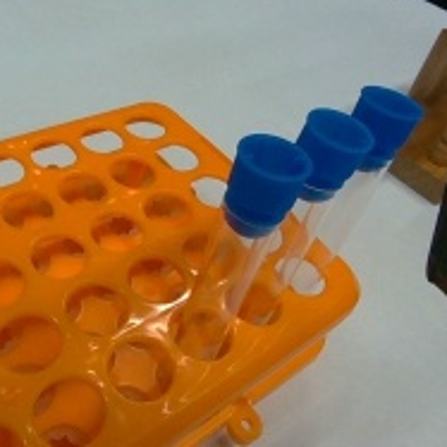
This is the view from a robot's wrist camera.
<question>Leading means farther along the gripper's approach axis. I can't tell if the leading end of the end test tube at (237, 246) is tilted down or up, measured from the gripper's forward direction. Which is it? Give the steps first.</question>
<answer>Ends: lower (192, 357); upper (281, 139)
Axis, upper to lower (right, down, forward): (-0.24, 0.65, 0.73)
Fingers: (-0.17, -0.41, 0.90)
Result: down</answer>
